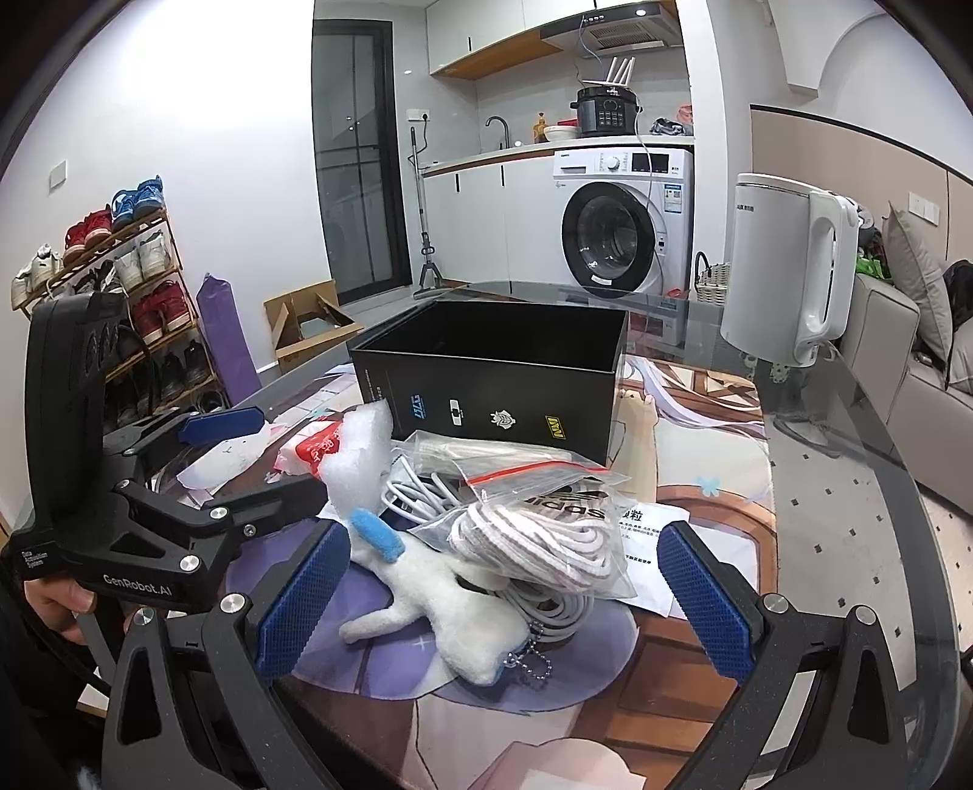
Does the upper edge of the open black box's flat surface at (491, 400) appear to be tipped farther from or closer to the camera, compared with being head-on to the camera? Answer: Closer
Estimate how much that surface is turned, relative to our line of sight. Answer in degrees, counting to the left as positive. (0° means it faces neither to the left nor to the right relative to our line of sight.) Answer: 23
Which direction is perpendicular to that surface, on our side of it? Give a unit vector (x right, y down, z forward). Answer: [-0.36, 0.46, -0.81]
